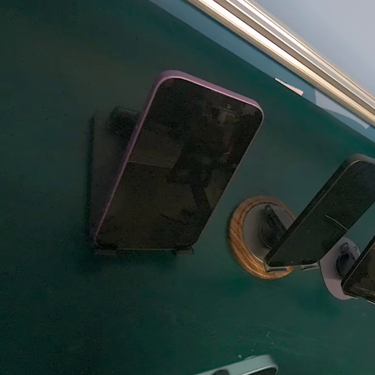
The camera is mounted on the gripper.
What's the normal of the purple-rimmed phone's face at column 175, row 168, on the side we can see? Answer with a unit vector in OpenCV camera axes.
[0.15, 0.66, -0.74]
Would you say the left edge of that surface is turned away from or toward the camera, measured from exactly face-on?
Toward the camera.
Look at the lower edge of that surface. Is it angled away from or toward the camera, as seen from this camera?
Away from the camera.
